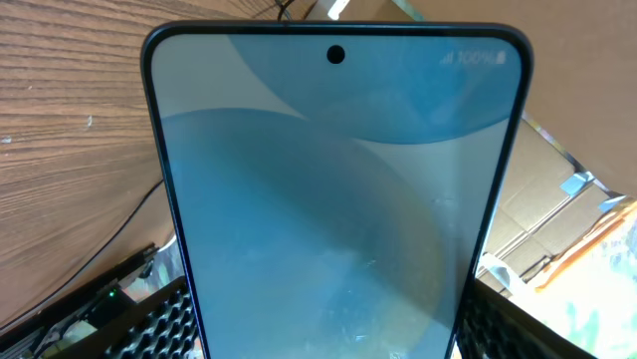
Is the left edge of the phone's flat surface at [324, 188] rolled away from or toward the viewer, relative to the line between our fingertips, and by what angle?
0 degrees.

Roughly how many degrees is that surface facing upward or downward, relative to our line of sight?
26 degrees downward.

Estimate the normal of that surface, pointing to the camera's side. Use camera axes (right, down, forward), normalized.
[-0.01, 0.40, -0.91]

